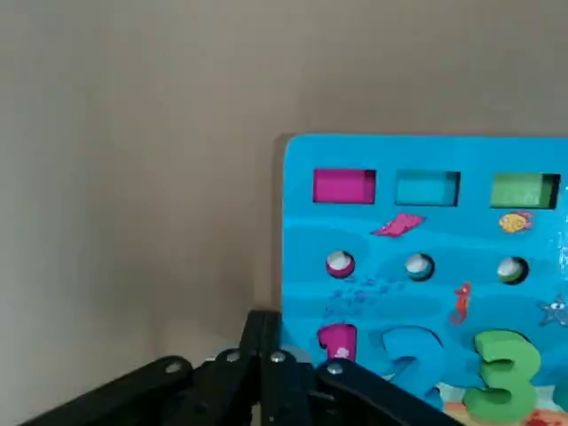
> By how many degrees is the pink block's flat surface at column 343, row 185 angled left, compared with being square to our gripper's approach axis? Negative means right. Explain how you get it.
Normal (right, down, forward): [-0.08, 0.20, -0.98]
Fingers: [0.02, -0.11, 0.99]
Result: 4
